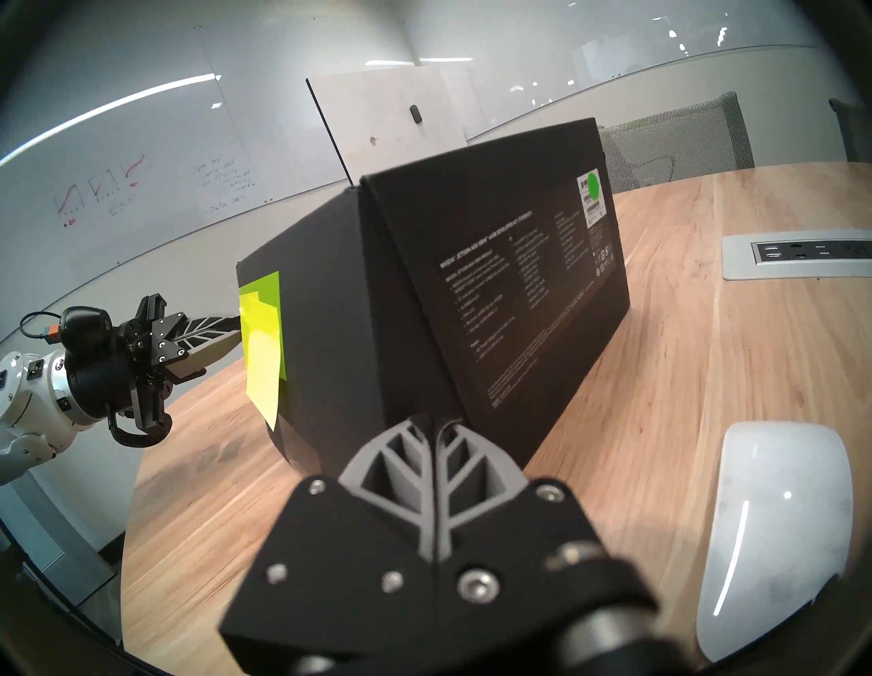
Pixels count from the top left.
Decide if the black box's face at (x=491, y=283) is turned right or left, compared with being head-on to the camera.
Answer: Right.
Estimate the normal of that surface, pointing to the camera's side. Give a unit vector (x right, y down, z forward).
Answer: [0.66, 0.06, -0.75]
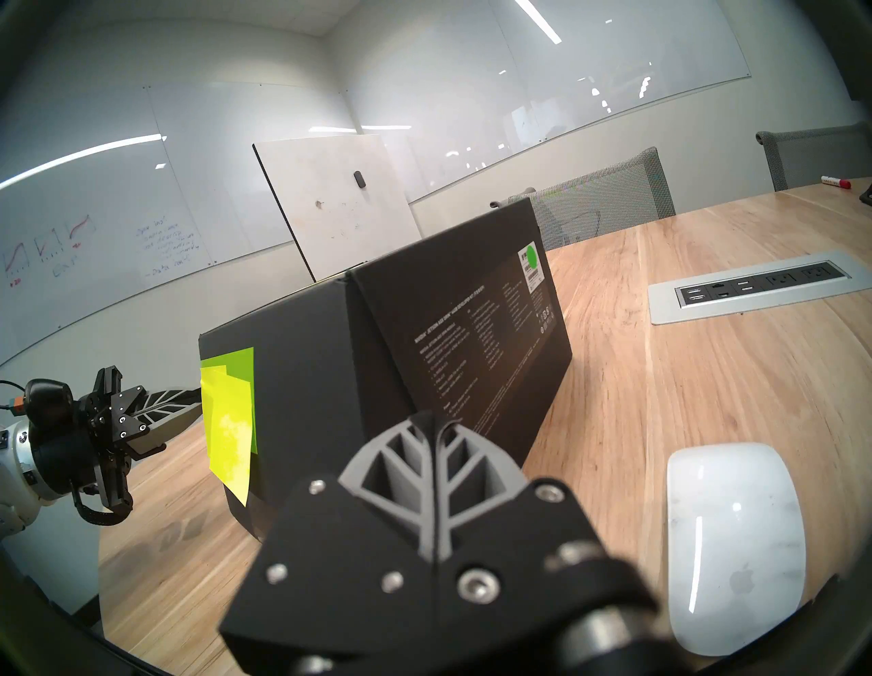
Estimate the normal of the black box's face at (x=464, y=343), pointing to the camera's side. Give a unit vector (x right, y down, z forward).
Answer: [0.77, -0.10, -0.63]
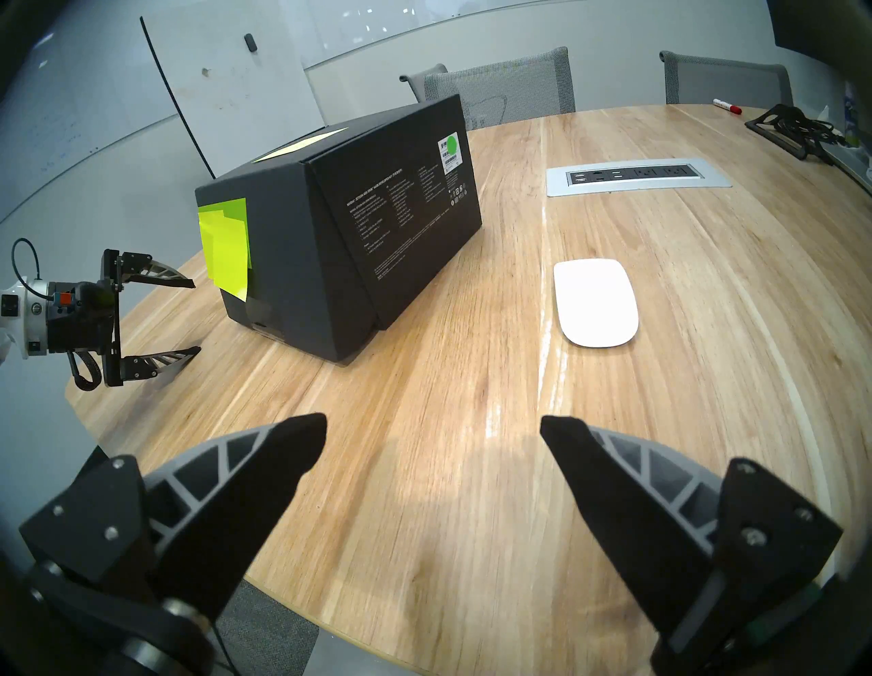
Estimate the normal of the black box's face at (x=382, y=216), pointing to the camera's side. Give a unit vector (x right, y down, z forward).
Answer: [0.81, 0.23, -0.54]
